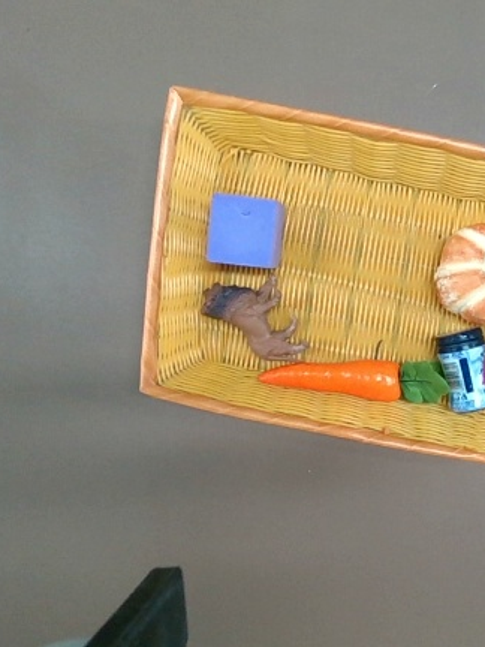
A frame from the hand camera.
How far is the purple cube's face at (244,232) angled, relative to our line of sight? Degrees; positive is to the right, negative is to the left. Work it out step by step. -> Normal (right, down, forward): (-0.23, 0.09, -0.97)
Result: -13
